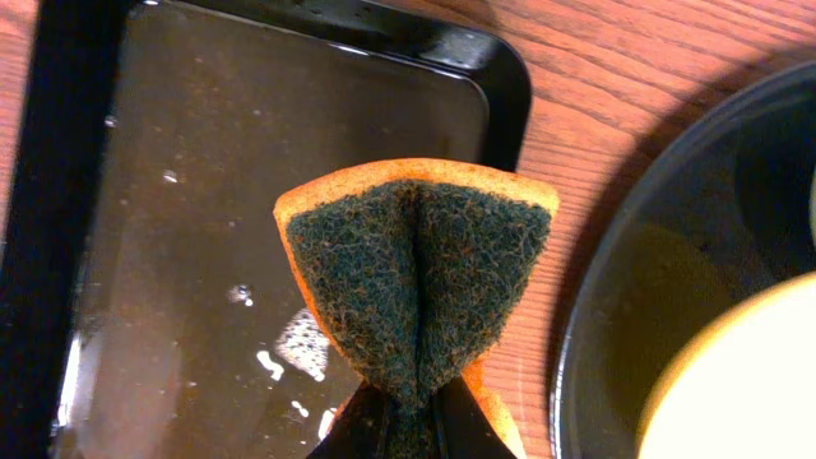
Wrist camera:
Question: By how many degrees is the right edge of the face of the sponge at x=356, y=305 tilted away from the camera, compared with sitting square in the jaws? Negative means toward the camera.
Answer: 4

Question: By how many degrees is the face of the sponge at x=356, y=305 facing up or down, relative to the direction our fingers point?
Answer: up by 27 degrees

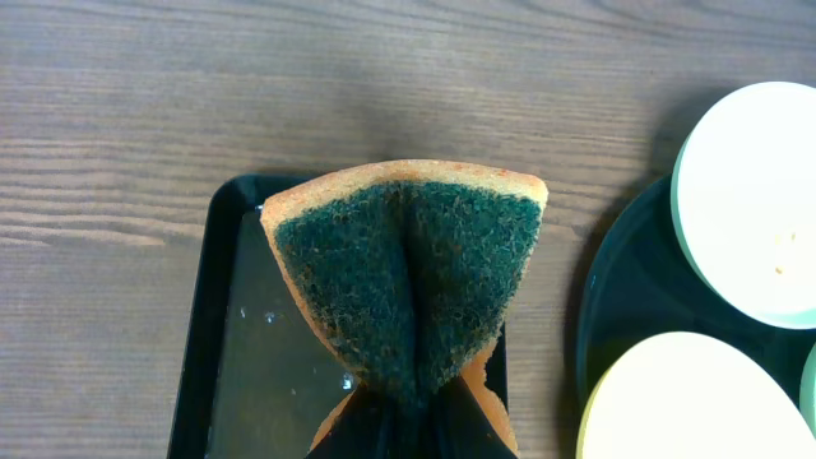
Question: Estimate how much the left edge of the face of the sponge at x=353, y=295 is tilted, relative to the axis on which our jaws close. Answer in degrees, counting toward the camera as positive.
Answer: 5

